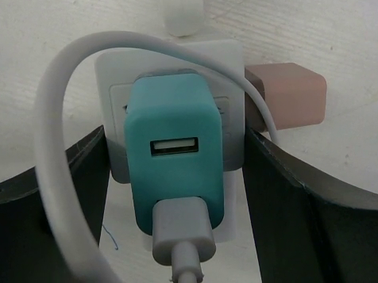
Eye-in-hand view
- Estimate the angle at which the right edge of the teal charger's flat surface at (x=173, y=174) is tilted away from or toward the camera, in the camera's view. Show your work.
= Normal (right, down, forward): (0.09, 0.37, -0.92)
Result: 3 degrees away
